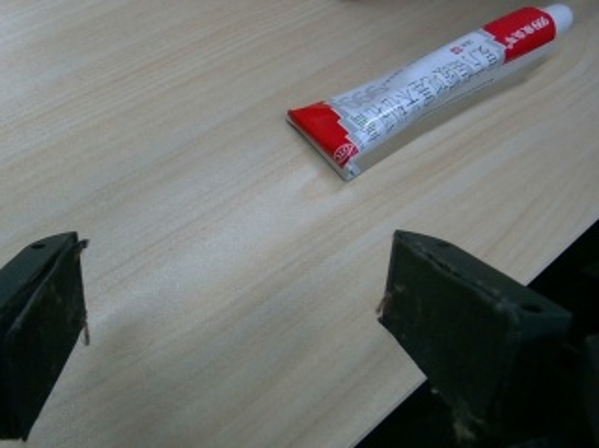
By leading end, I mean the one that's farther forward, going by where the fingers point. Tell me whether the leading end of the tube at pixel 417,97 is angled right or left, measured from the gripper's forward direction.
Right.
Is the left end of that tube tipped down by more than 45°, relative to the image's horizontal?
Nope.
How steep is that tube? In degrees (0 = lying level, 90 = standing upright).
6°.
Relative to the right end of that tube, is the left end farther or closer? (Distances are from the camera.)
Closer.
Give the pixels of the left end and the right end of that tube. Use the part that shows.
306,158 and 572,12
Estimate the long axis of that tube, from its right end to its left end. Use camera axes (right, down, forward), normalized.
(-0.79, 0.48, -0.38)
